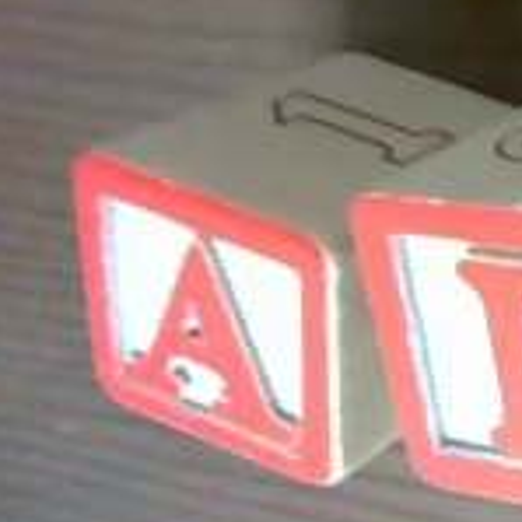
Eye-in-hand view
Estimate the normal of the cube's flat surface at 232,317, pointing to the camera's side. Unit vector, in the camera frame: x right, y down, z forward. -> (-0.76, 0.37, -0.54)
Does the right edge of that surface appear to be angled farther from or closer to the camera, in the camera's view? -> closer
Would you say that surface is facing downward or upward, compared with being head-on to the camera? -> down
